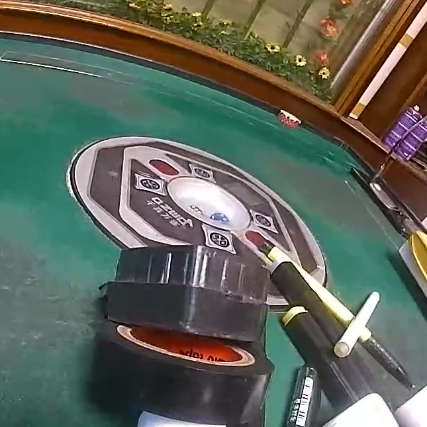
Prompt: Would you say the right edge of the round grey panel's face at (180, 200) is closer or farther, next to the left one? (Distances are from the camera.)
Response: Farther

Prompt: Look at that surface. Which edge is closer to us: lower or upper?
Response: Lower

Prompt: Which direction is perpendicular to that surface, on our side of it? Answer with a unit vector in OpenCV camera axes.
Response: [0.44, -0.78, -0.44]

